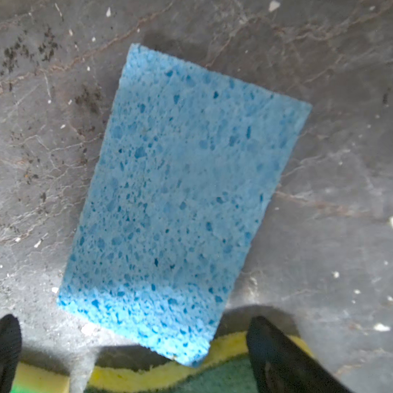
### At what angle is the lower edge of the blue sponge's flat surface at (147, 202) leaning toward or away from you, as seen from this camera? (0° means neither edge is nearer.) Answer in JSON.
{"direction": "away", "degrees": 11}

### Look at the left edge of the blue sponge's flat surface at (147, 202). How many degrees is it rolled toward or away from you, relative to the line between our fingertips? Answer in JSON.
{"direction": "away", "degrees": 9}

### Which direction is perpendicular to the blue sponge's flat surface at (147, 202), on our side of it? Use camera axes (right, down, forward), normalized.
[0.10, 0.17, -0.98]

